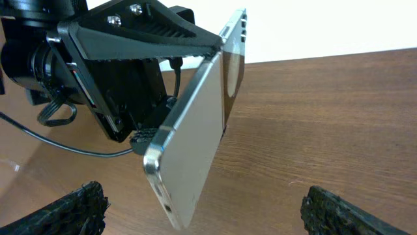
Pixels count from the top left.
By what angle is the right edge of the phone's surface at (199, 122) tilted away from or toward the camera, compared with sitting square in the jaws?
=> 70° away
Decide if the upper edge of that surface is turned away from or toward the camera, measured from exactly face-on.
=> toward
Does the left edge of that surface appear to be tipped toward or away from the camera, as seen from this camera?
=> toward
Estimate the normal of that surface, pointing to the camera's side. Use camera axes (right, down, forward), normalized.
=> (0.94, 0.15, -0.30)
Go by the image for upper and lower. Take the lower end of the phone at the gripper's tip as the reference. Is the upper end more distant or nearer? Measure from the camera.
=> more distant
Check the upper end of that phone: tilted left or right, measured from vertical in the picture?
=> right
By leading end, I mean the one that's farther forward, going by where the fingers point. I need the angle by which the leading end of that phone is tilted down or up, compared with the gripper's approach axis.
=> 21° up
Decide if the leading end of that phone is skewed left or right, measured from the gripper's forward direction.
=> right
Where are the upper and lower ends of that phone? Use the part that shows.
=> (253, 14) and (147, 214)
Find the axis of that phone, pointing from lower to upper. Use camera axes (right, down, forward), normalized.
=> (0.33, -0.67, 0.66)
